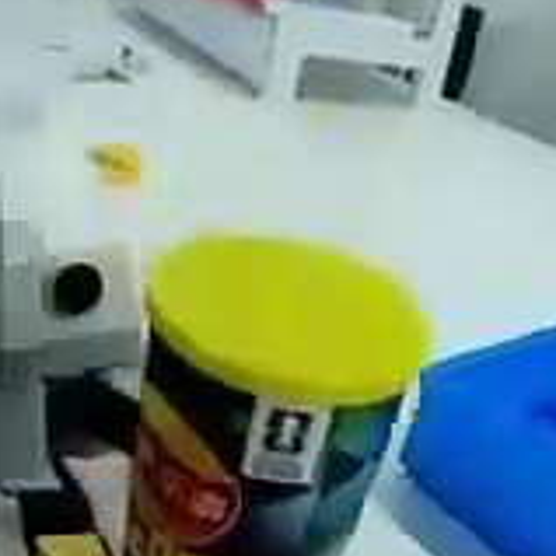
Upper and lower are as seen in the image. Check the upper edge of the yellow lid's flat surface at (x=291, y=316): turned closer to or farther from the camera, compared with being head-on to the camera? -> Farther.
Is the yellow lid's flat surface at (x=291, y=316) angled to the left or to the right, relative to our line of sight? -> Right.
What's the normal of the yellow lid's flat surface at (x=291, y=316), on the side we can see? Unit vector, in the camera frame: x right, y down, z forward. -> [0.20, -0.85, -0.48]
